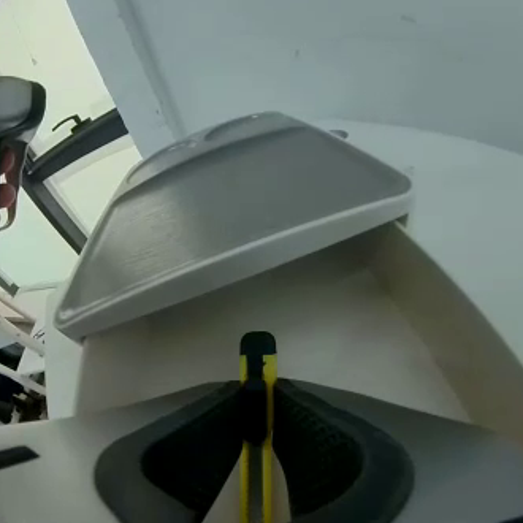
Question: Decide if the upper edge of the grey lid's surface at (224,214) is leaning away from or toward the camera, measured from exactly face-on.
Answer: Away from the camera.

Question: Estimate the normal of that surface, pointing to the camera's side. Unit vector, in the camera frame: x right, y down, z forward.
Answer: [-0.24, -0.67, -0.70]

